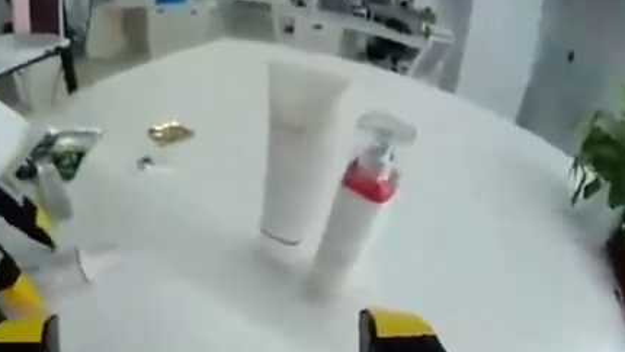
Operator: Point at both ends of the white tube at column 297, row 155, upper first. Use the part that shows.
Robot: column 310, row 67 and column 279, row 242
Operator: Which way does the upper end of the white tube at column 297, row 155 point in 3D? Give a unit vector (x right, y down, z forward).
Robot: x=0.19, y=-0.84, z=-0.51
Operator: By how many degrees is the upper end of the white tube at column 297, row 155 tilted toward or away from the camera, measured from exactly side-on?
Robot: 30 degrees toward the camera.
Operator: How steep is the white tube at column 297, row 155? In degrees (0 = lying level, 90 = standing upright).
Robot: 87 degrees.
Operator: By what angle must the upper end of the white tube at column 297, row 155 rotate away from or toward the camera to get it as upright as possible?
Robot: Turn it 3 degrees toward the camera.
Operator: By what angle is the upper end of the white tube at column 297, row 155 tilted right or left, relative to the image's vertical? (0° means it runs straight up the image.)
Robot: 10 degrees right.
